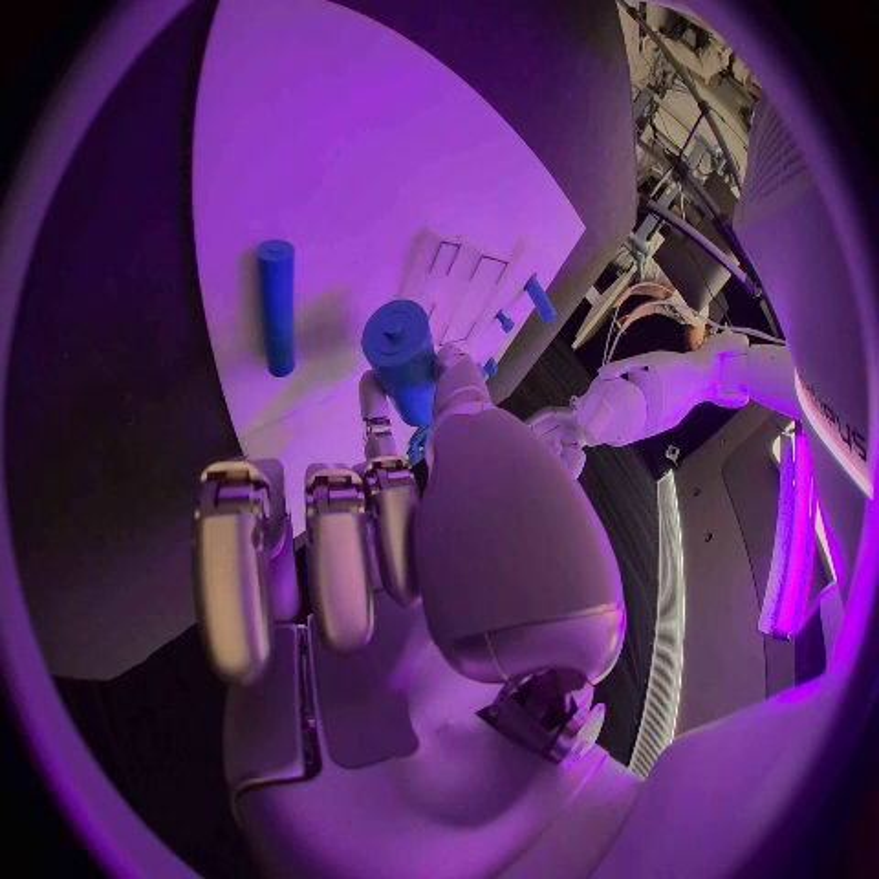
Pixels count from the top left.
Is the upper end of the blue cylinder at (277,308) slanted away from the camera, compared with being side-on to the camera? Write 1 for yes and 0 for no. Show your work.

Ends: upper (276,240); lower (281,375)
Axis, lower to upper (right, down, forward): x=0.40, y=-0.52, z=-0.76
Result: 0

